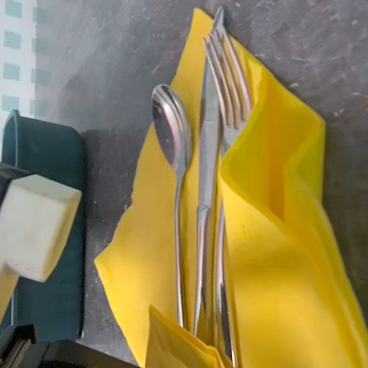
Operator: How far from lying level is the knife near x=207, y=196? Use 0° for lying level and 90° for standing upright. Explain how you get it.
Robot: Ends: upper x=212, y=59; lower x=202, y=335
Axis, lower to upper (right, down, forward): [0.04, -1.00, 0.01]
Up: [-0.86, -0.04, -0.52]
Result: 0 degrees
